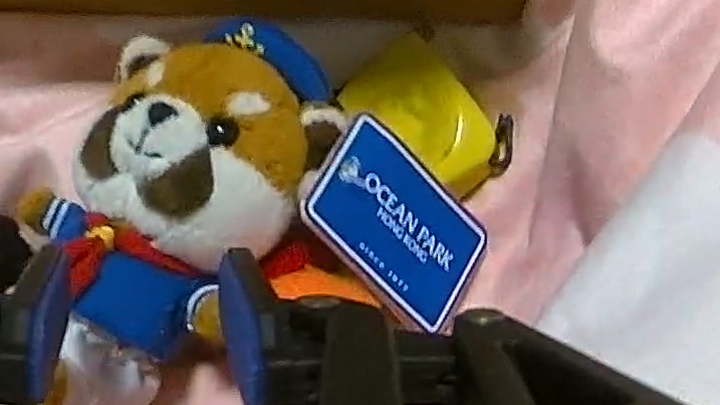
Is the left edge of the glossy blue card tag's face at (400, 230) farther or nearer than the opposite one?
Nearer.
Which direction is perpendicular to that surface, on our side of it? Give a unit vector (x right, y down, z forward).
x=0.61, y=-0.12, z=-0.79
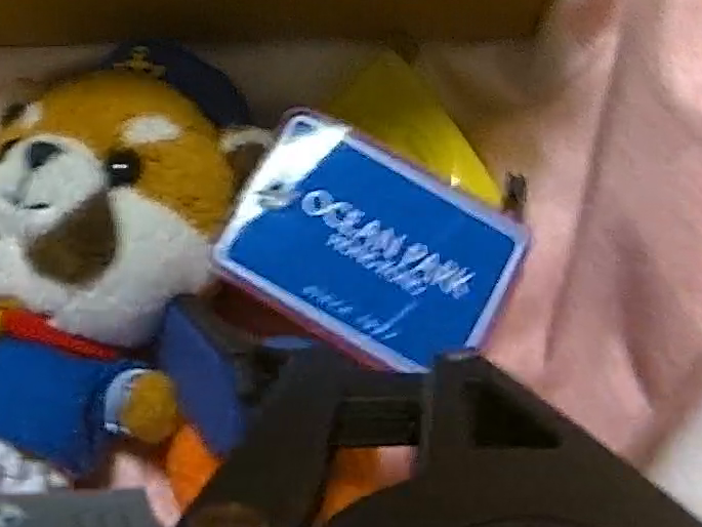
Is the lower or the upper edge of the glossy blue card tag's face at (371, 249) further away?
Upper.
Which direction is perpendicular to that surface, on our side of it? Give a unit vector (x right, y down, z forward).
x=0.08, y=-0.22, z=-0.97
